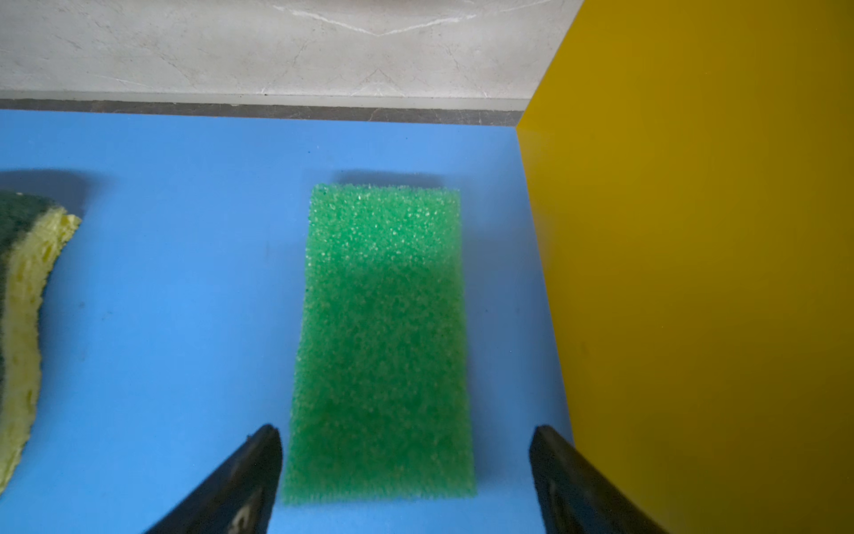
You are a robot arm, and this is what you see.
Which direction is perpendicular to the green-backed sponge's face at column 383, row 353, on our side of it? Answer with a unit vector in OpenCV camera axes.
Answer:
[0.16, -0.30, -0.94]
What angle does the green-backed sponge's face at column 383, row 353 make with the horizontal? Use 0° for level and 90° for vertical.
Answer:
1 degree
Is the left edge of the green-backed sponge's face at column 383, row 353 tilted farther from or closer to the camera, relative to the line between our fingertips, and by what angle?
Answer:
Closer by 5 degrees
